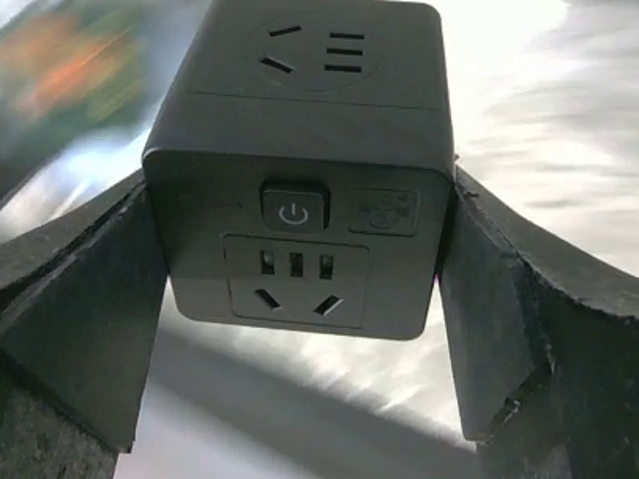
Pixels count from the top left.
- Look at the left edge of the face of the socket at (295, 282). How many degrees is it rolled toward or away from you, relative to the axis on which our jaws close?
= 6° away from me.
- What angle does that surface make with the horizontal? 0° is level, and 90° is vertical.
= 25°.
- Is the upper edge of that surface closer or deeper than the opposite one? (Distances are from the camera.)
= Closer.
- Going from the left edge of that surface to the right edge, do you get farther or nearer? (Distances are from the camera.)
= Nearer.
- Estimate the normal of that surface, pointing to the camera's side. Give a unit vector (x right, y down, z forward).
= [-0.12, 0.77, -0.63]
